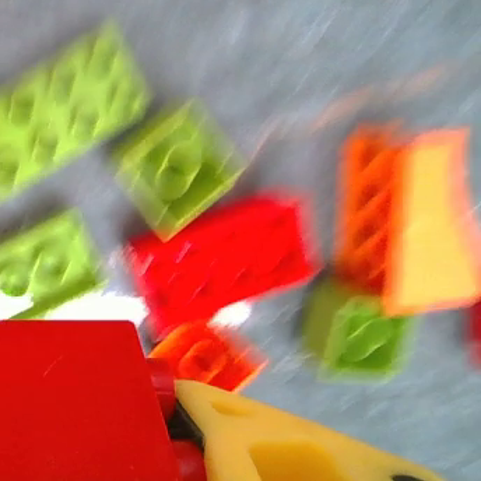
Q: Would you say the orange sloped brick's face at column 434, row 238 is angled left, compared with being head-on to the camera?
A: No.
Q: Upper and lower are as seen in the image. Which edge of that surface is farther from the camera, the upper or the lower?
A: The lower edge.
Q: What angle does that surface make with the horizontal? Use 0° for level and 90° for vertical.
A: 0°.
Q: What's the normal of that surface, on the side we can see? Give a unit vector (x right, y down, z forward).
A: [0.46, 0.28, -0.84]
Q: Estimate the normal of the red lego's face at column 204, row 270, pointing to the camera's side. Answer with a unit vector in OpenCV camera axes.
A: [0.46, 0.29, -0.84]
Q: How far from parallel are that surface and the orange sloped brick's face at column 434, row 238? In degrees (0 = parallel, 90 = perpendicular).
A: 0°.
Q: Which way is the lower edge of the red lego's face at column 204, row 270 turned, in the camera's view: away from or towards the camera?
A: Away from the camera.
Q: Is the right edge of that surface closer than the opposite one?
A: No.
